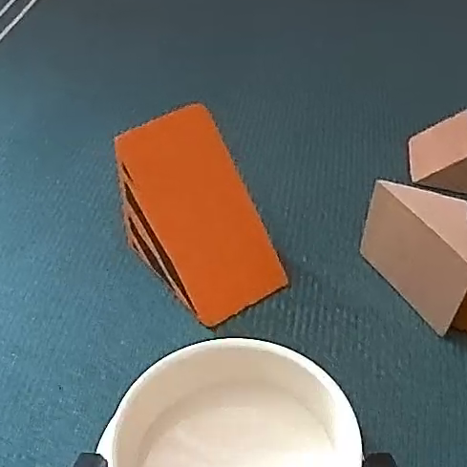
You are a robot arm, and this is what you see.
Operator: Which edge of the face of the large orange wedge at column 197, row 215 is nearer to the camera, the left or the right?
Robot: The left edge
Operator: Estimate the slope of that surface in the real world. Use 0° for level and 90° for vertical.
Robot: 44°
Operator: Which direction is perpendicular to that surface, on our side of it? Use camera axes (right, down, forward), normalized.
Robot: x=0.36, y=-0.08, z=-0.93
